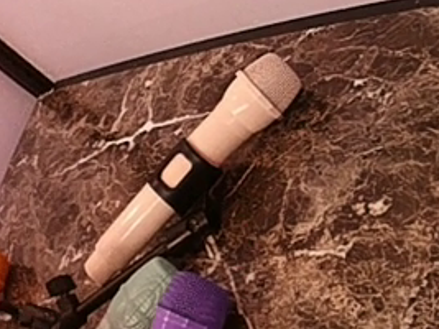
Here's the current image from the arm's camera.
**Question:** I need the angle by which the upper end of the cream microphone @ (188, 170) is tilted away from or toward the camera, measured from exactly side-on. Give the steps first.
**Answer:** Ends: upper (289, 66); lower (93, 280)
Axis, lower to upper (right, down, forward): [0.69, -0.70, -0.19]
Result: 14° toward the camera

